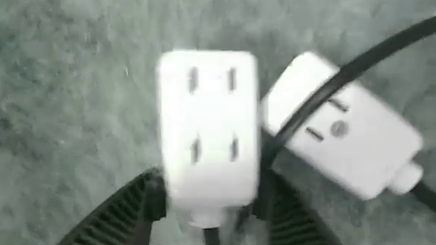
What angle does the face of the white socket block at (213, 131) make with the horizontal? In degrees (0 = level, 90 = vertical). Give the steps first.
Normal (right, down, forward): (-0.02, 0.04, -1.00)
Up: (-0.08, 0.06, -0.99)
Result: 4 degrees

